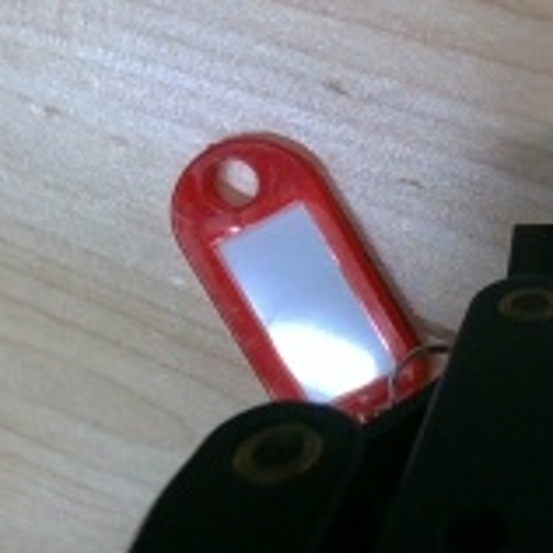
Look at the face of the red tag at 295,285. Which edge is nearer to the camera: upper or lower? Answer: Upper
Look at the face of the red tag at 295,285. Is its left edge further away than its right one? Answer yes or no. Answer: Yes
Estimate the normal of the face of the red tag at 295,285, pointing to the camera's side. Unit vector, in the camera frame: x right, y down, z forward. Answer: x=-0.27, y=0.35, z=-0.90
